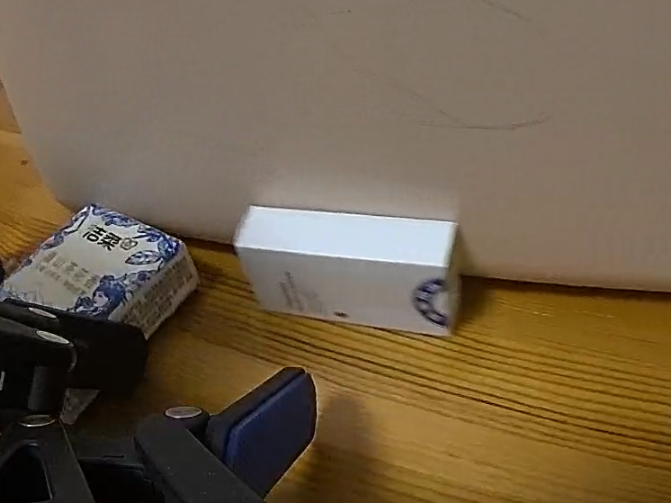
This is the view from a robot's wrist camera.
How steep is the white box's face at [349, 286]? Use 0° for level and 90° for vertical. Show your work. Normal (right, down, forward): (-0.28, 0.71, -0.64)
Up: (-0.11, -0.74, -0.66)
Result: 86 deg
